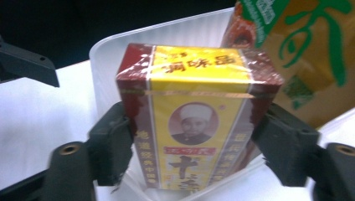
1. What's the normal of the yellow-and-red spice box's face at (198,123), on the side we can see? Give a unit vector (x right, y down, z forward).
(-0.02, 0.67, -0.74)
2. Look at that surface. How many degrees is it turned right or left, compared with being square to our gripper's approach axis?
left by 1 degree
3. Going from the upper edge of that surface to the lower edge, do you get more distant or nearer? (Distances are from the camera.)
more distant
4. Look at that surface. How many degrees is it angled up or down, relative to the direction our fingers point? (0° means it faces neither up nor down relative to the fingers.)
down by 25 degrees
